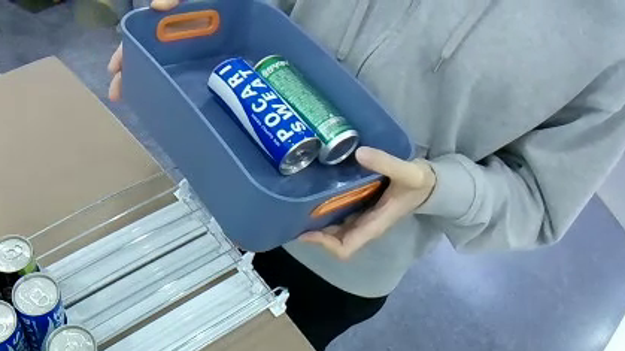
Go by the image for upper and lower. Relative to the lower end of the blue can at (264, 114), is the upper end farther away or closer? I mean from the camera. Farther away
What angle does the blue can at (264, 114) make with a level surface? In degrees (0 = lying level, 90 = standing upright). 1 degree
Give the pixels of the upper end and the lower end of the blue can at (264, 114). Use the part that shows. (217, 65) and (310, 164)
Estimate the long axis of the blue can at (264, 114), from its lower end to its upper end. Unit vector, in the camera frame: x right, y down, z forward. (-0.60, -0.71, 0.37)
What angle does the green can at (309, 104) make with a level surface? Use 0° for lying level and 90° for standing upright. 2 degrees
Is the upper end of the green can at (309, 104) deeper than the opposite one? Yes
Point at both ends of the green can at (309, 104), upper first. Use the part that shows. (265, 57) and (351, 153)
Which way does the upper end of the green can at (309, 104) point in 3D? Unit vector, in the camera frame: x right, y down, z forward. (-0.57, -0.73, 0.38)
